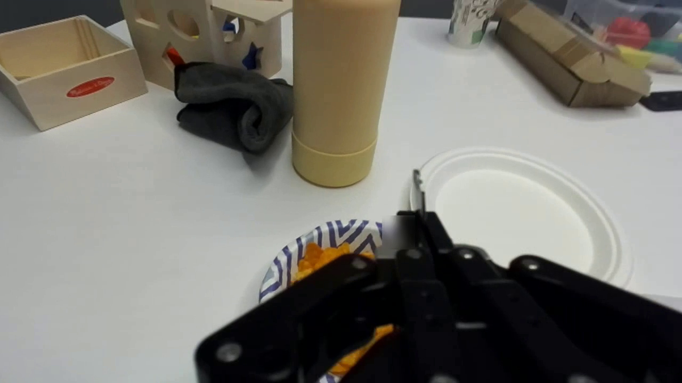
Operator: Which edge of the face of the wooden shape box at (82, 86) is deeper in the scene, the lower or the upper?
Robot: The lower edge
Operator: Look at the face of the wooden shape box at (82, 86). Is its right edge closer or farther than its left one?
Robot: Farther
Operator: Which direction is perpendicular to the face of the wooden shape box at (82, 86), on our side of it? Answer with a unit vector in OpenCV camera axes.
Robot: (0.76, 0.46, -0.46)
